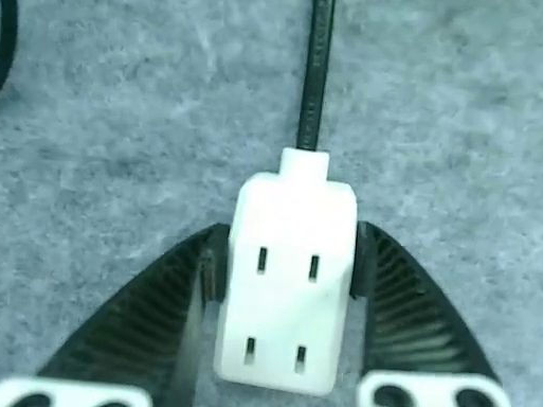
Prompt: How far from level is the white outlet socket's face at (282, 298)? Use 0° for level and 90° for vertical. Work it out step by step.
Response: Normal (right, down, forward): [-0.10, 0.18, -0.98]
Up: [-0.10, 0.25, -0.96]
Result: 4 degrees.

